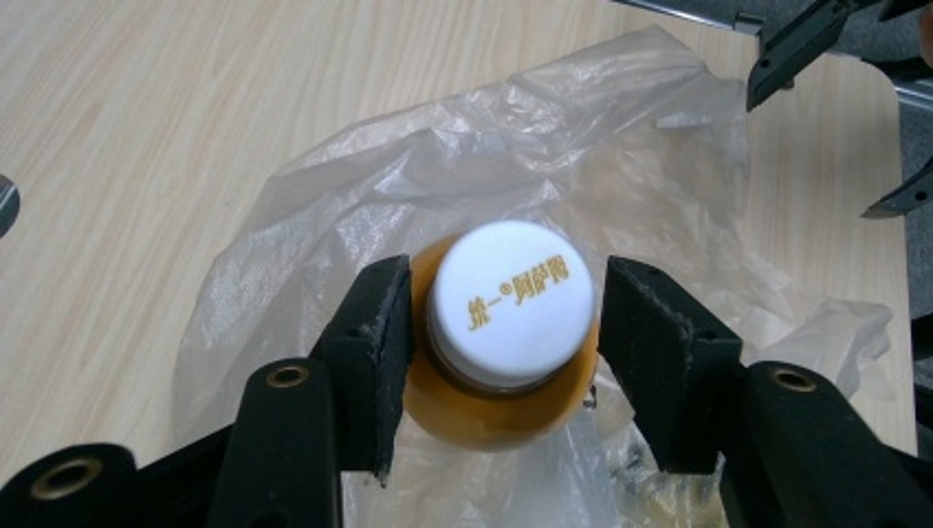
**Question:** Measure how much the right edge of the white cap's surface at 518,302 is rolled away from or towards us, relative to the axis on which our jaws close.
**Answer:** away from us by 1 deg

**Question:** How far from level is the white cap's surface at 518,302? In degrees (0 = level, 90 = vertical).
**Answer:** 5 deg

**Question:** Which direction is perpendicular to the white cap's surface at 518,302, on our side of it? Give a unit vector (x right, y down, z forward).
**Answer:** [0.03, -0.21, -0.98]

